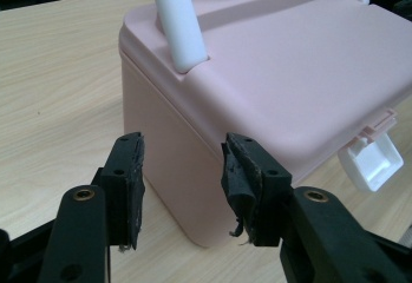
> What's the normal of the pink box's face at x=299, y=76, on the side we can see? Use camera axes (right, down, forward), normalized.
(0.27, -0.56, -0.78)
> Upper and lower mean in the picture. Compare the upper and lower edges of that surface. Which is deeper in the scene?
upper
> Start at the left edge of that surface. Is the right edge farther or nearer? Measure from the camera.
farther
